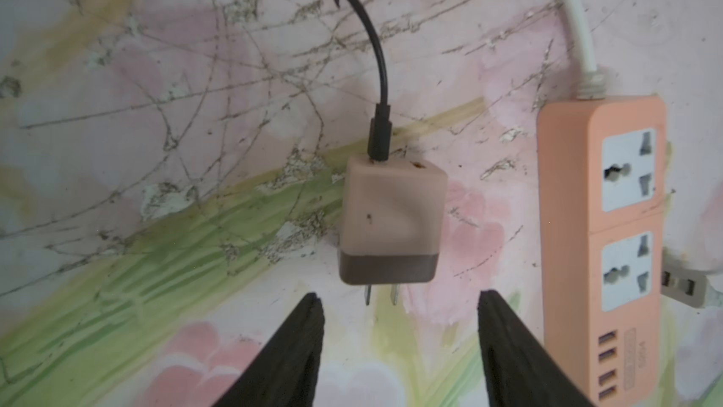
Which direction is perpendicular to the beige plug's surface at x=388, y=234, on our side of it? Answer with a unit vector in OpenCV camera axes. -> x=0.12, y=0.33, z=-0.94
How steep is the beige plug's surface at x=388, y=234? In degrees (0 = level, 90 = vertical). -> 2°
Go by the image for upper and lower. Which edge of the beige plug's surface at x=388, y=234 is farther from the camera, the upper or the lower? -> The lower edge
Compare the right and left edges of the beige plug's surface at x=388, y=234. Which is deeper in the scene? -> The right edge
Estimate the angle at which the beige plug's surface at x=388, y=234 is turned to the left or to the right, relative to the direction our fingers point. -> To the right by 15°
